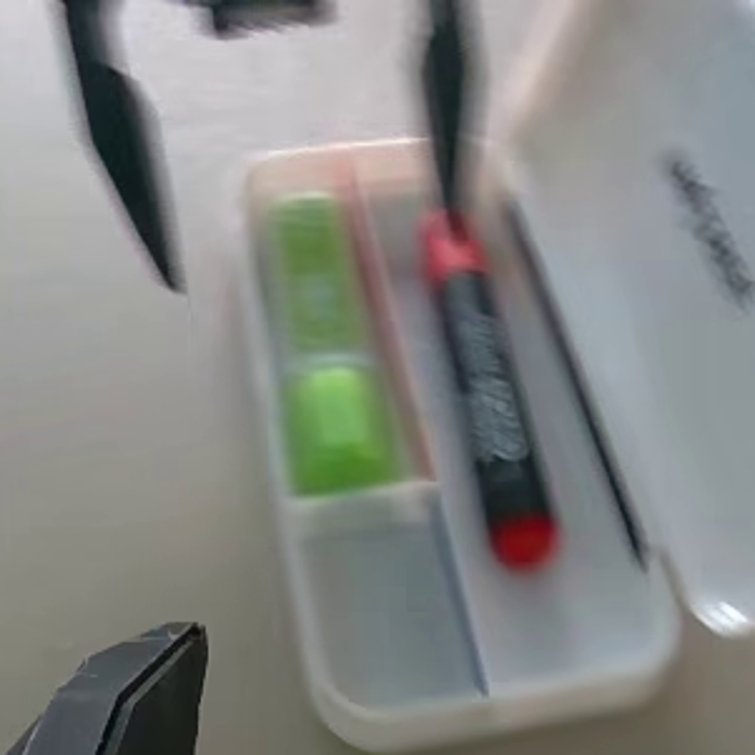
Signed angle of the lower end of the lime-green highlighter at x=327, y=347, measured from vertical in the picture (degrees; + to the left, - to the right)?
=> -8
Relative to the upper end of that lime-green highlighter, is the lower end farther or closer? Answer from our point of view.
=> Closer
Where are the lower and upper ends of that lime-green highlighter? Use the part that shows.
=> x=349, y=490 and x=304, y=193
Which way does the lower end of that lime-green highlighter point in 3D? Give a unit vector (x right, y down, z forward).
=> [0.13, 0.68, -0.72]
